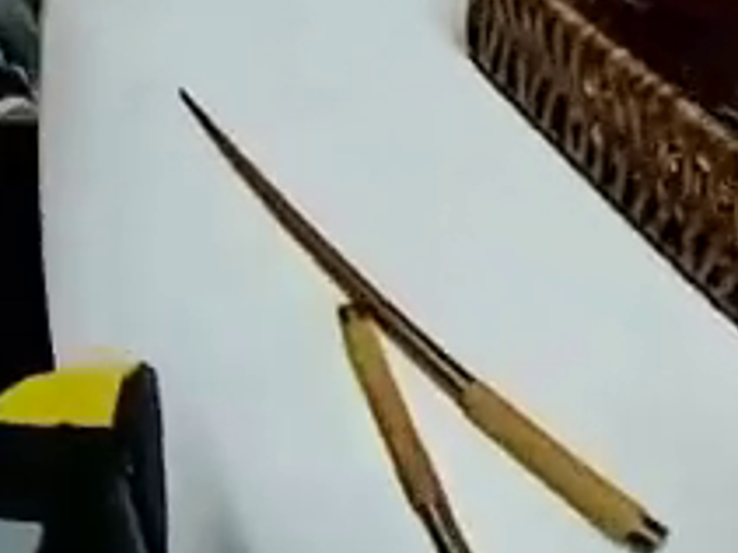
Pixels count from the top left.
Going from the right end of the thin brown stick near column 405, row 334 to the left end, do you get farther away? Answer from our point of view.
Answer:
yep
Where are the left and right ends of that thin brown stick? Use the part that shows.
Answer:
column 180, row 92 and column 658, row 546
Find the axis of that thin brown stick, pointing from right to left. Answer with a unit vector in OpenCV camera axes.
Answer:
x=-0.59, y=-0.58, z=0.56
